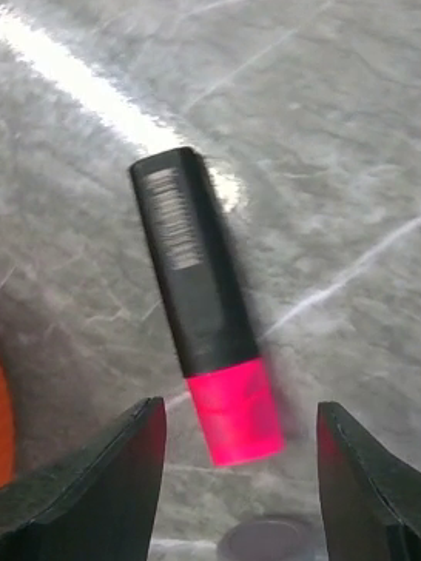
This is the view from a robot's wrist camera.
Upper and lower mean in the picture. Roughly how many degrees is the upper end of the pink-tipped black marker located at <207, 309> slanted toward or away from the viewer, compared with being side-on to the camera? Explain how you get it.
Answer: Ends: upper <156, 153>; lower <256, 461>
Axis, lower to upper (right, down, forward): x=-0.30, y=-0.95, z=0.09
Result: 3° away
